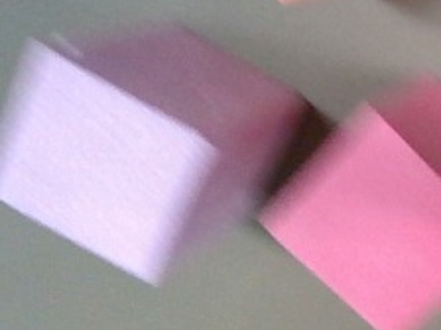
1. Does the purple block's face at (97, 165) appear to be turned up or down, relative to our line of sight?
Down.
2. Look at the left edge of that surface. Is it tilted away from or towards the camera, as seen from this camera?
Away from the camera.
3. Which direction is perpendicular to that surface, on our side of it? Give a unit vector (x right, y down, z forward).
(-0.50, 0.29, -0.82)
